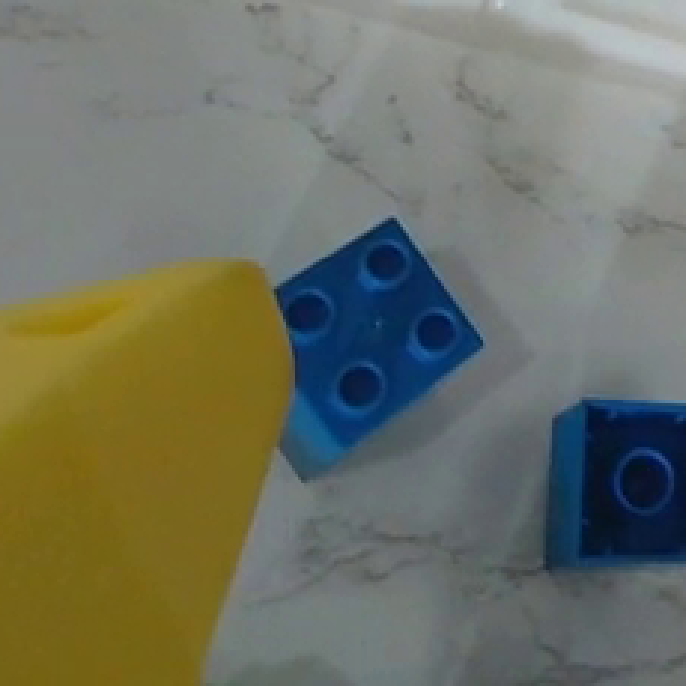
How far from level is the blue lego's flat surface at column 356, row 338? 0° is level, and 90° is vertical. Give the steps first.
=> Normal (right, down, forward): [0.17, -0.22, -0.96]
Up: [0.17, -0.21, -0.96]
Result: 0°.
